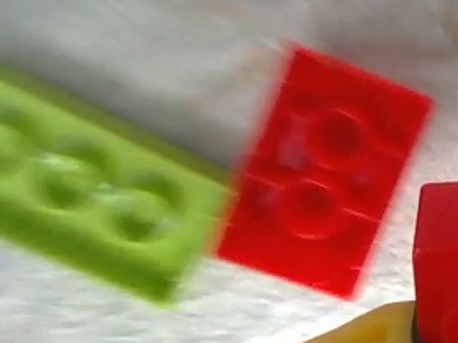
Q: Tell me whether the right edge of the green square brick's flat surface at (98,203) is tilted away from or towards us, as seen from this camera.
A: Towards.
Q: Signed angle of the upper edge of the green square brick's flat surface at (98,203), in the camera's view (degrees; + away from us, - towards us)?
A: -17
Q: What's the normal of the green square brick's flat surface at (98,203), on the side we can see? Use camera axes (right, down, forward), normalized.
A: x=-0.30, y=0.23, z=-0.93
